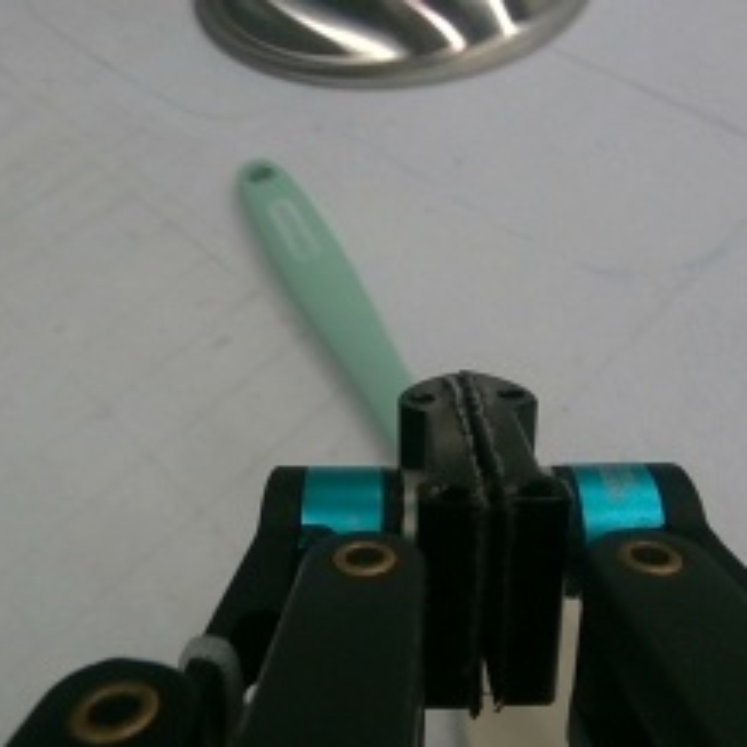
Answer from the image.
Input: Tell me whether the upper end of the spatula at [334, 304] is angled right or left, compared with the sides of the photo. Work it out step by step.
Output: Ends: upper [251, 162]; lower [413, 438]
Result: left
